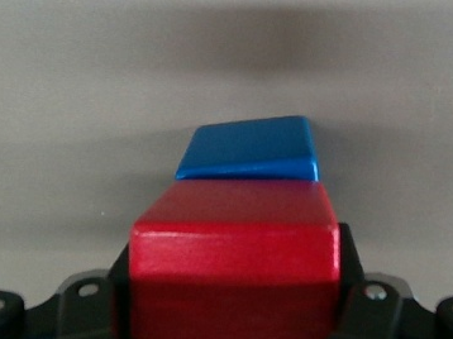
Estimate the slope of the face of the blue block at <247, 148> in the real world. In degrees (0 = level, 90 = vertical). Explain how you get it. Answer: Normal (right, down, forward): x=-0.11, y=-0.91, z=-0.40
Up: x=-0.08, y=0.40, z=-0.92
Result: 89°
